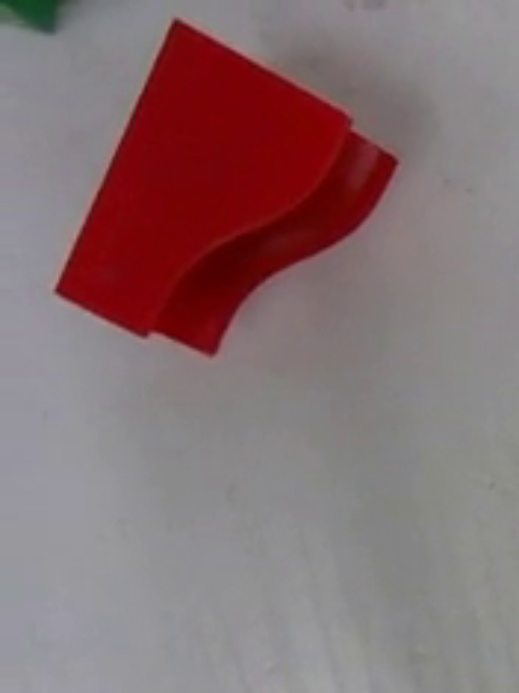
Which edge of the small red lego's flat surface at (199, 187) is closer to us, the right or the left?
The right edge
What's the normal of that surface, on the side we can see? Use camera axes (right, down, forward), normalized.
[-0.33, -0.03, -0.94]
